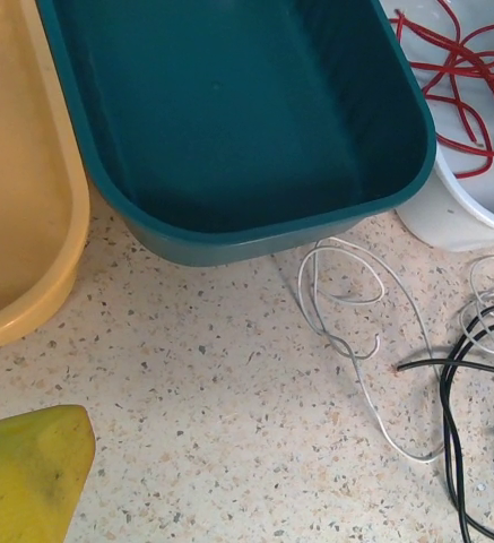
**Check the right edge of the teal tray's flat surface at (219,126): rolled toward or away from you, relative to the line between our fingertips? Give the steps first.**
Normal (right, down, forward): [0.18, -0.30, -0.94]
Line between the fingertips: [0.99, 0.00, -0.15]
Result: away

